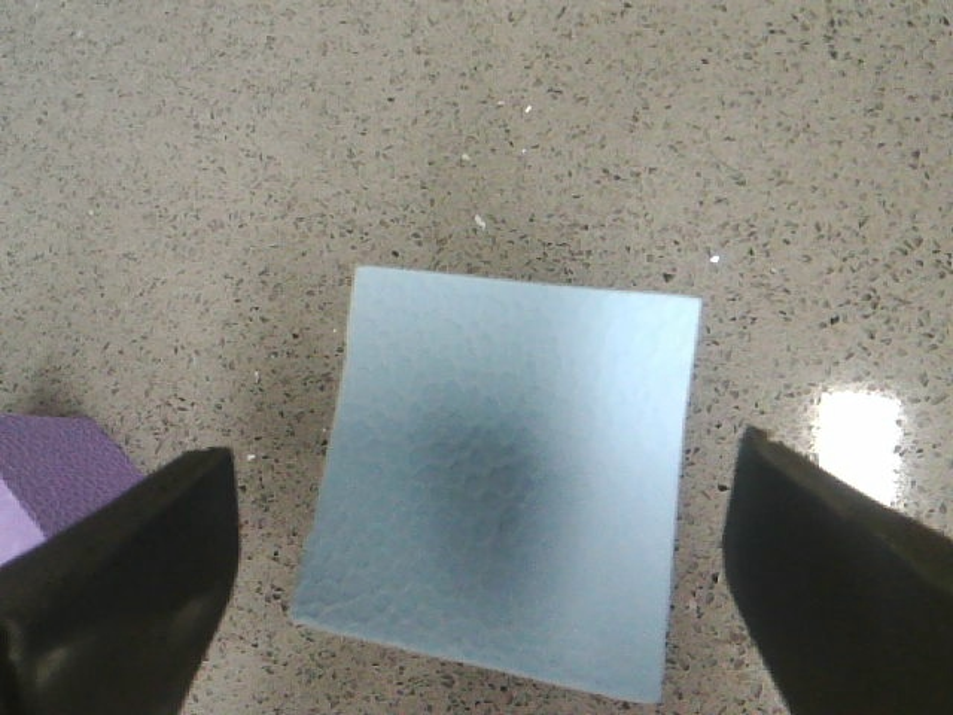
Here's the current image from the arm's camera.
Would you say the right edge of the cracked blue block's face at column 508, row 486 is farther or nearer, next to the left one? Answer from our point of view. Nearer.
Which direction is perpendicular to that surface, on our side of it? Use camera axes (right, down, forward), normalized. x=-0.23, y=-0.19, z=-0.95
